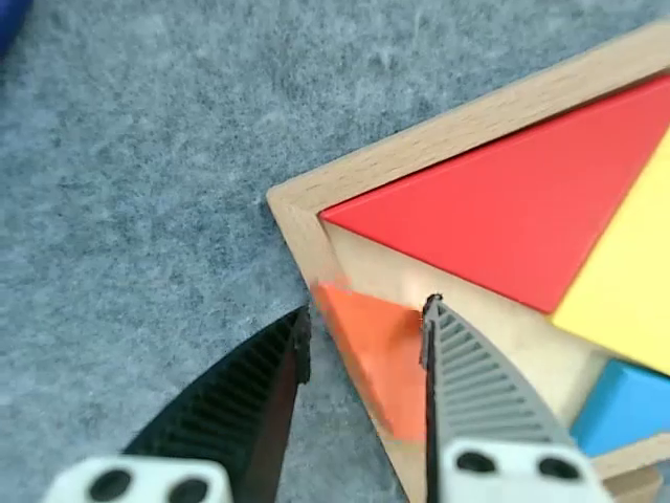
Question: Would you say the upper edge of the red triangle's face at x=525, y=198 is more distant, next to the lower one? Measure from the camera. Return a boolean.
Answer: False

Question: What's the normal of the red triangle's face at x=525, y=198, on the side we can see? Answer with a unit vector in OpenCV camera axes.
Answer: [-0.01, 0.28, -0.96]

